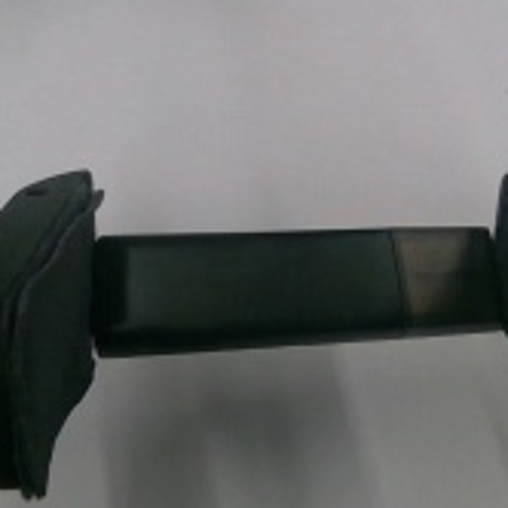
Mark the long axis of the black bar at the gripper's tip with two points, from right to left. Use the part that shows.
(498,278) and (93,301)
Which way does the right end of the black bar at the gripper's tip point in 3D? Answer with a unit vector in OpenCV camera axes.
(1.00, -0.05, 0.07)
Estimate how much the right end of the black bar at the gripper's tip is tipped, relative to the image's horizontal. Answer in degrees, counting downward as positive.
-3
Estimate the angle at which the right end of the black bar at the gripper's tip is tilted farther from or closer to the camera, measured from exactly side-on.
8° farther from the camera
